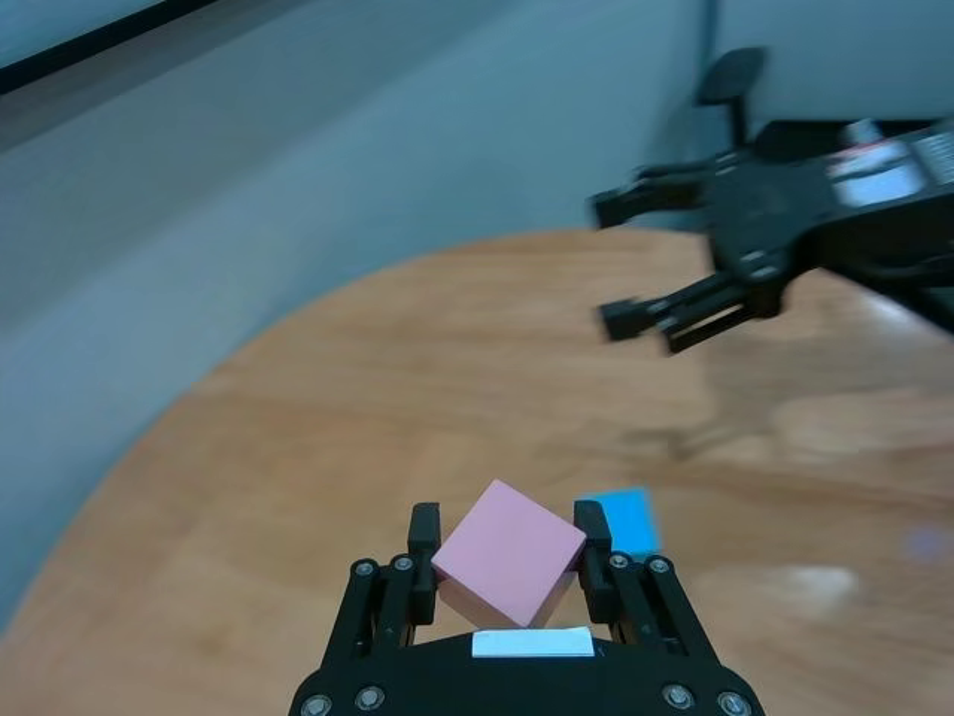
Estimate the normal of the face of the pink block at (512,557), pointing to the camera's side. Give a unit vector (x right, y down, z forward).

[-0.02, -0.65, -0.76]

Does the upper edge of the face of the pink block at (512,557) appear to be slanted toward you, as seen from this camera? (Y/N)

N

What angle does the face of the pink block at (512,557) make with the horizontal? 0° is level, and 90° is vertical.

15°.

